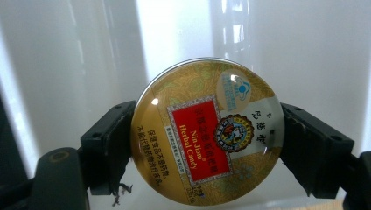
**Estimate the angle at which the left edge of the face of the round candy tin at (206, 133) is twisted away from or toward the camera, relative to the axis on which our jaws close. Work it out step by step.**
Normal (right, down, forward): (0.04, 0.20, -0.98)
Line between the fingertips: (1.00, 0.01, 0.01)
Result: 2 degrees toward the camera

